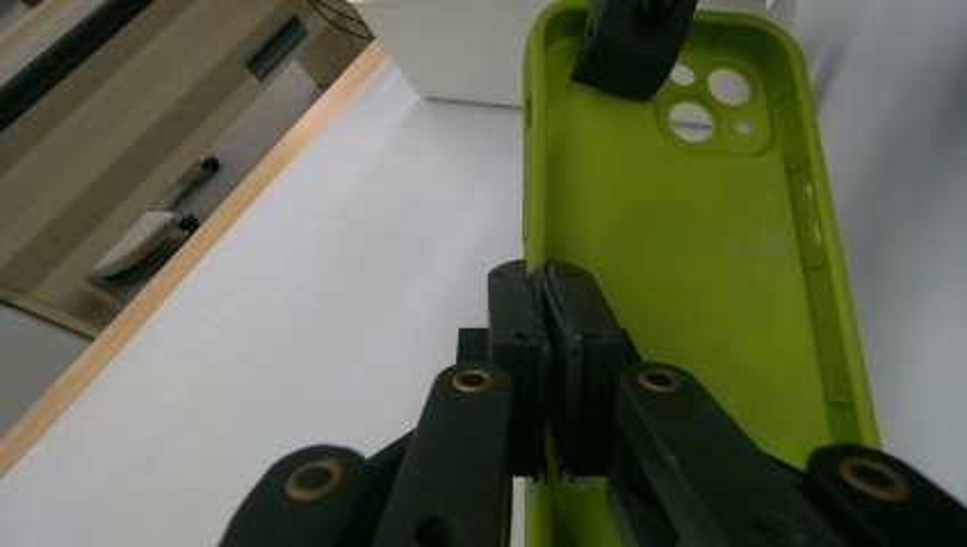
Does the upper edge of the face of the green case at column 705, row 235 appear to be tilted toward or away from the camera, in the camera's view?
away
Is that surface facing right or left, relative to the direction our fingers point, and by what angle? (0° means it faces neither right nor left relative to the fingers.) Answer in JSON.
{"direction": "right", "degrees": 3}
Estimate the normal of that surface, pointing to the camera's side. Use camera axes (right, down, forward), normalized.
x=0.05, y=-0.28, z=-0.96
